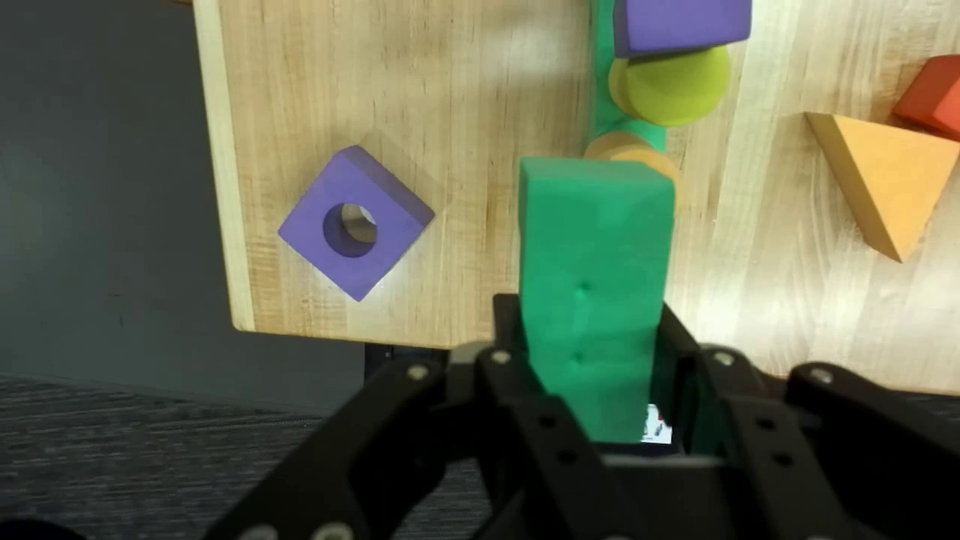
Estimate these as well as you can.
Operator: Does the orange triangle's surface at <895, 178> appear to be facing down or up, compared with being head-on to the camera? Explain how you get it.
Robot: Normal (right, down, forward): (-0.14, 0.33, -0.93)
Result: Down.
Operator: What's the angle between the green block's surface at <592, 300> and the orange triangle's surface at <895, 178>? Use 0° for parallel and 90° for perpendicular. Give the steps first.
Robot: Normal (right, down, forward): (-0.06, 0.26, -0.96)
Other normal: (-0.14, 0.33, -0.93)
Result: 6°.
